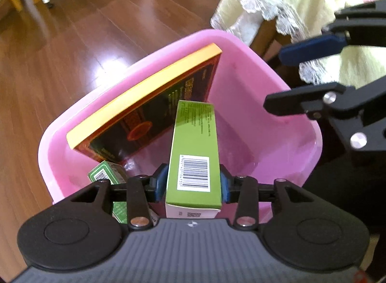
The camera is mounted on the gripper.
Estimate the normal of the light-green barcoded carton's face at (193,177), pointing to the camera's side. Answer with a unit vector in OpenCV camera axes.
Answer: x=0.02, y=-0.59, z=-0.81
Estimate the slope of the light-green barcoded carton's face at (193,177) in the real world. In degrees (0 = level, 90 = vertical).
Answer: 22°
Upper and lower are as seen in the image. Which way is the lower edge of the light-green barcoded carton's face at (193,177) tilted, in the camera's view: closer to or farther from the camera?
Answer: closer to the camera
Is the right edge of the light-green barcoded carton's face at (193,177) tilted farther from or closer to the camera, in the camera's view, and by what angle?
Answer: 2° farther from the camera
